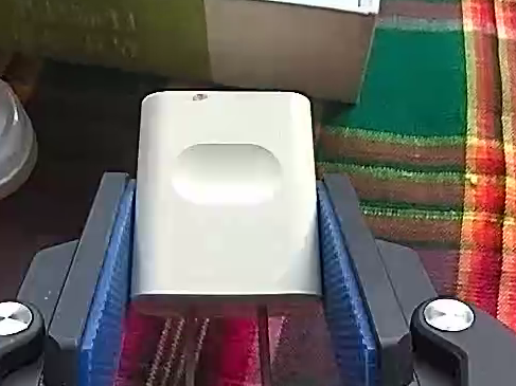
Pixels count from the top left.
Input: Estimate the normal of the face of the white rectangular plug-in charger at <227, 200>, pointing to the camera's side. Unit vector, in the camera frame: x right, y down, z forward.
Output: (0.04, -0.31, -0.95)
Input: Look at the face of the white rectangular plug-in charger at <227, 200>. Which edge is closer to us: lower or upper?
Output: The lower edge.
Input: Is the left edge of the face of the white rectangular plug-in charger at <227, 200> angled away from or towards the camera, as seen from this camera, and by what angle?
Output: 0 deg.
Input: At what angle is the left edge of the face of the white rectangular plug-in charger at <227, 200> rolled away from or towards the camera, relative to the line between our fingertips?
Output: Away from the camera by 1 deg.
